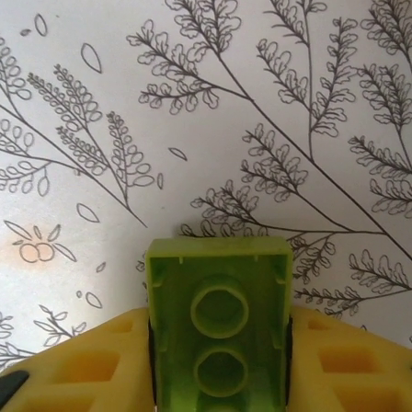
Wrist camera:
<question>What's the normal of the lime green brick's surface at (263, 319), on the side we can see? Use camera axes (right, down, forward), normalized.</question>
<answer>(0.00, 0.19, -0.98)</answer>
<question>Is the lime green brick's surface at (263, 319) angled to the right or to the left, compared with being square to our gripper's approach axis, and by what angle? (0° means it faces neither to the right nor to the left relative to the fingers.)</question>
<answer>1° right.</answer>
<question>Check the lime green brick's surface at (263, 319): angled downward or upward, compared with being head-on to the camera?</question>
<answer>Down.</answer>
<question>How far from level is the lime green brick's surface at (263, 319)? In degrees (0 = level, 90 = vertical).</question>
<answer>3°.</answer>
